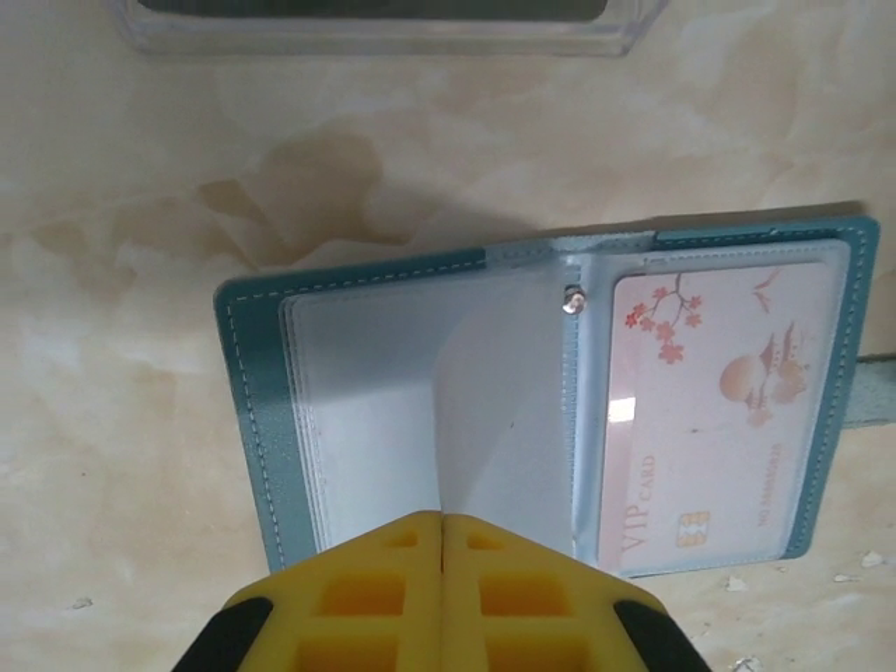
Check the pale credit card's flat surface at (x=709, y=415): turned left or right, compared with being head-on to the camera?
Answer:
right
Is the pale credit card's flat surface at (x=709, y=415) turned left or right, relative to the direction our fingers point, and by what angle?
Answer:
right by 10°
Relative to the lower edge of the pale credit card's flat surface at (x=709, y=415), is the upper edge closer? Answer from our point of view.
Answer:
yes
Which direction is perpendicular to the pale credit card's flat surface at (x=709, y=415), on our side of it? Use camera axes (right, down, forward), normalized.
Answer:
(0.18, 0.33, -0.93)
